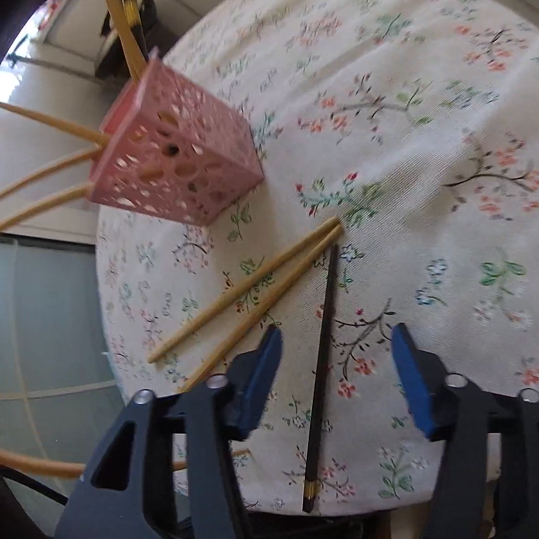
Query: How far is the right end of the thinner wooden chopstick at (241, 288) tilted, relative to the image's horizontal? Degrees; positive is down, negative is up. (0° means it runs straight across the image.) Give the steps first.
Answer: Ends: right (338, 218); left (148, 362)
Result: -37
